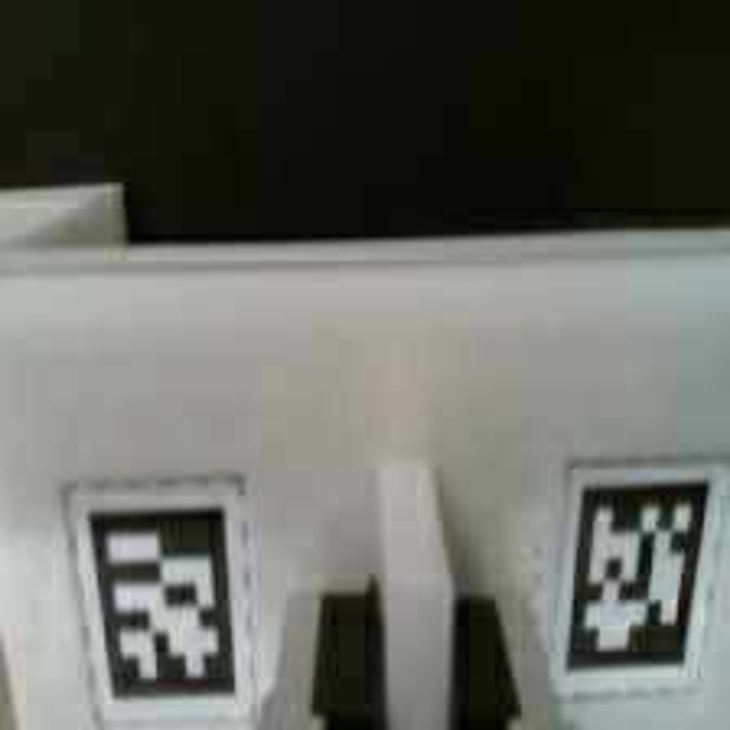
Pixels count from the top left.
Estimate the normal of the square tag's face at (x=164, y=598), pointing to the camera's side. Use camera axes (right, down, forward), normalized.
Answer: (0.01, 0.35, -0.94)
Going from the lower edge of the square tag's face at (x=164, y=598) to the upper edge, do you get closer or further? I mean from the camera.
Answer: Closer
